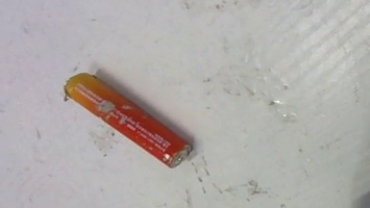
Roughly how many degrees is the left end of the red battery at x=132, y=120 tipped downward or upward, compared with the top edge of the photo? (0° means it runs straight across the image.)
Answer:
35 degrees up.
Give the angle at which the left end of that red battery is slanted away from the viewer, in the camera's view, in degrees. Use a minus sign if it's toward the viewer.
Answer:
25
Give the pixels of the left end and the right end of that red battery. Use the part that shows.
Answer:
x=70, y=77 and x=185, y=158
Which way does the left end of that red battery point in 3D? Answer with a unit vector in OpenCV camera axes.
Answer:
[-0.73, -0.58, 0.37]
